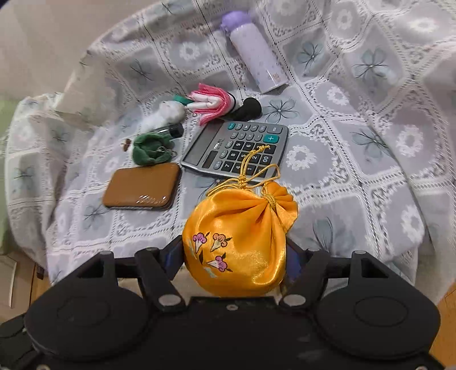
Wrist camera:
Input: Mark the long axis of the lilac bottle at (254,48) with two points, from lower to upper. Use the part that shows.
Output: (275,88) and (230,11)
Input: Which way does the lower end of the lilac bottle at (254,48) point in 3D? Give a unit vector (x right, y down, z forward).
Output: x=0.47, y=0.83, z=0.31
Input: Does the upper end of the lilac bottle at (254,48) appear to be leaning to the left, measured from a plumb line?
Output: yes
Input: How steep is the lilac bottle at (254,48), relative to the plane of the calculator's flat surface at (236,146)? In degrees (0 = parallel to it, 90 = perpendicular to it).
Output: 55°
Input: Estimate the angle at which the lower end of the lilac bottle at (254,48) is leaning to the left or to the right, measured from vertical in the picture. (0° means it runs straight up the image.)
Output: 30° to the right
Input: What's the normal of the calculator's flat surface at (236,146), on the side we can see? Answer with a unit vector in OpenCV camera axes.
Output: x=-0.25, y=-0.55, z=-0.79
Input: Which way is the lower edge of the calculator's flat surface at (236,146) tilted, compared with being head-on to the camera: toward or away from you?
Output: toward me
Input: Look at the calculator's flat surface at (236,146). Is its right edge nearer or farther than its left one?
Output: nearer
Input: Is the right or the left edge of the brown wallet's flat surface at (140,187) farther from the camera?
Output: the left edge
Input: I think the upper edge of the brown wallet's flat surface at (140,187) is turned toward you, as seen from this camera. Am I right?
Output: no
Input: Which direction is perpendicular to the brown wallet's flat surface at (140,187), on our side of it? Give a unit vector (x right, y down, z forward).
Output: x=-0.28, y=-0.53, z=-0.80
